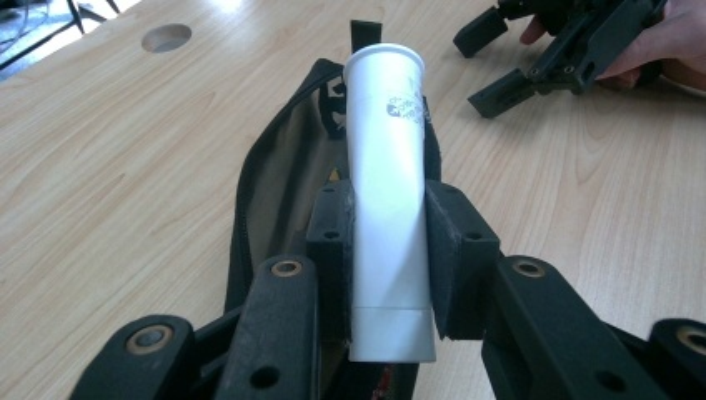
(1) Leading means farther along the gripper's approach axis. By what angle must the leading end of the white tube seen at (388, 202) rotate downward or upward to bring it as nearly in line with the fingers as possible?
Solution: Turn it downward by 52°.
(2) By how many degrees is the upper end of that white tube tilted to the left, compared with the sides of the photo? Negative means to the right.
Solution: 3
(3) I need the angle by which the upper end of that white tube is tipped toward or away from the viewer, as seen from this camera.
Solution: Away from the viewer by 23°.
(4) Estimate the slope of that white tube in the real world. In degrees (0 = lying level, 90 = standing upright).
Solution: 14°.
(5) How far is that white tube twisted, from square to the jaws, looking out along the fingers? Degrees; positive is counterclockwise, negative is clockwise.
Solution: 1
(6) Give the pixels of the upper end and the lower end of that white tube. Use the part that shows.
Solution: (381, 44) and (395, 361)
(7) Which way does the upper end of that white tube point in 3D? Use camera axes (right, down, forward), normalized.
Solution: [-0.01, -0.94, 0.33]
